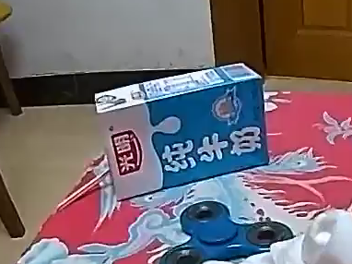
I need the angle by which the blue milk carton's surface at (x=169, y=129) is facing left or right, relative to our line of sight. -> Right by 11 degrees
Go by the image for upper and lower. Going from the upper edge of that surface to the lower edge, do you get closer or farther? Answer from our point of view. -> Farther
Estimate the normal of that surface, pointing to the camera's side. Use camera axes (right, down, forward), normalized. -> x=0.19, y=0.36, z=-0.91
